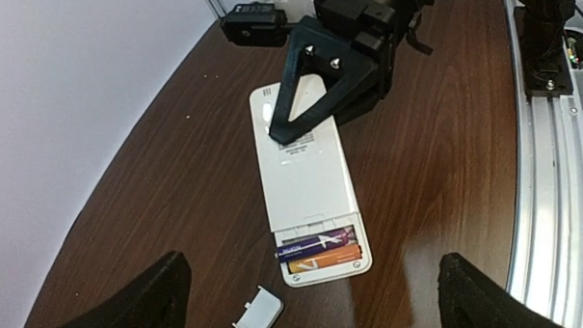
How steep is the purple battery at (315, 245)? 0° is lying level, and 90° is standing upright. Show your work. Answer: Ends: right (354, 232); left (277, 256)
Axis, left to right (right, down, forward): (0.93, -0.32, -0.16)
Up: (-0.38, -0.52, -0.76)
Result: 4 deg
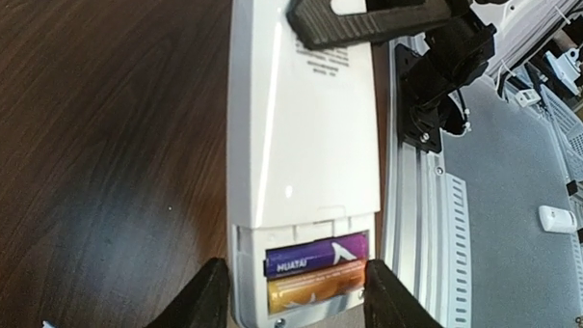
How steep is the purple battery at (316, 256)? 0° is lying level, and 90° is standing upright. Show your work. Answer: Ends: right (368, 244); left (263, 265)
Axis, left to right (right, down, forward): (0.82, 0.02, 0.57)
Up: (0.38, -0.44, -0.82)
Result: 10 deg
